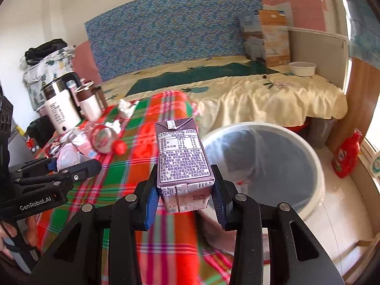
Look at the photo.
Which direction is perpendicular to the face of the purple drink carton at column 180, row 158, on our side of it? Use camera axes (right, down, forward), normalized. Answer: x=0.03, y=-0.66, z=-0.75
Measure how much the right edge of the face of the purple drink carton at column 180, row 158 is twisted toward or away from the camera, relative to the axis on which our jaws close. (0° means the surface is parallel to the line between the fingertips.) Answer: 0°.
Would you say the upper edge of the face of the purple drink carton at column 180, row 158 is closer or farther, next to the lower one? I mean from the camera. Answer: Farther.
